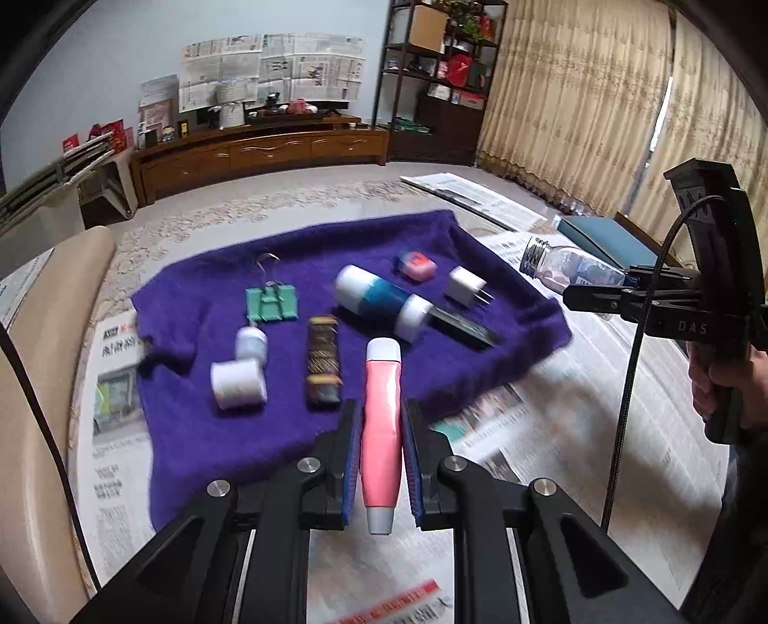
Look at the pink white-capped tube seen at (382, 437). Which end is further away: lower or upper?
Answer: The upper end
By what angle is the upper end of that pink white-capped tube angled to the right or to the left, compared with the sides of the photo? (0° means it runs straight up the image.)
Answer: 2 deg to the right
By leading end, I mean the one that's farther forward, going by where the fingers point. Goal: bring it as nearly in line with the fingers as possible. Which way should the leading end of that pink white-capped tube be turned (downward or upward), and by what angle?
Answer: Turn it 42 deg downward
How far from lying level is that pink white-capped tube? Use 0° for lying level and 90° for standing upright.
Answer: 10 deg
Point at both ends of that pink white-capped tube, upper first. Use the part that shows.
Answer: (384, 337) and (379, 535)
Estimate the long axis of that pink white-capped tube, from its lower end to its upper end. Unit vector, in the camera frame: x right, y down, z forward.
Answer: (0.02, -0.79, 0.61)
